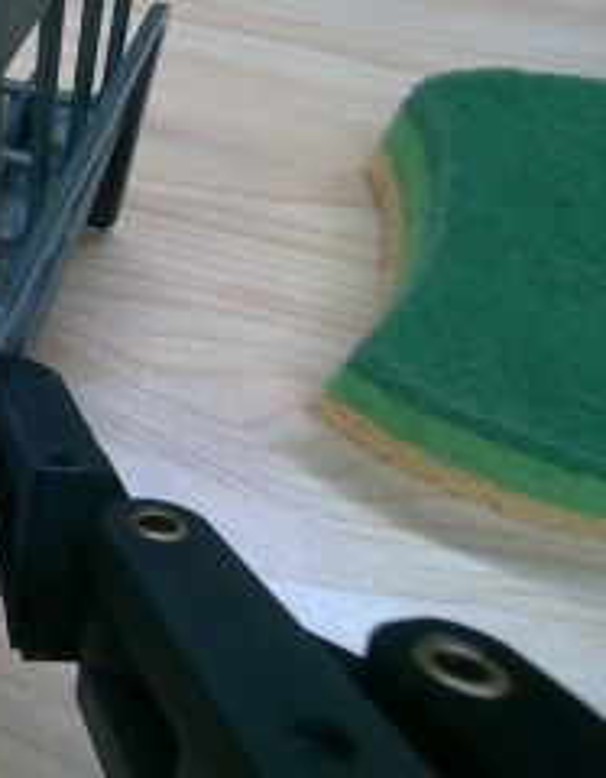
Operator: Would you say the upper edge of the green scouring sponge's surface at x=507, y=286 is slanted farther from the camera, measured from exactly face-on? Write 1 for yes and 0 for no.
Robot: 1
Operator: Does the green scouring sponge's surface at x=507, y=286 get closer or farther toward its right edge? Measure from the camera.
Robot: farther
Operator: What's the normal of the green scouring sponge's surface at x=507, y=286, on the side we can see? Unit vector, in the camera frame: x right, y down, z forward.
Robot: [0.26, -0.50, -0.82]
